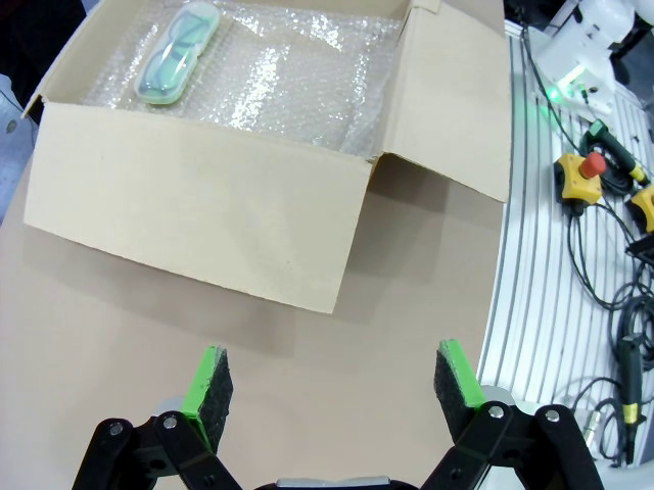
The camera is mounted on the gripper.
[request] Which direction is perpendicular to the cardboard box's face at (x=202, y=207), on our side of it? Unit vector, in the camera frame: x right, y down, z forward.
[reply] x=-0.01, y=0.08, z=-1.00
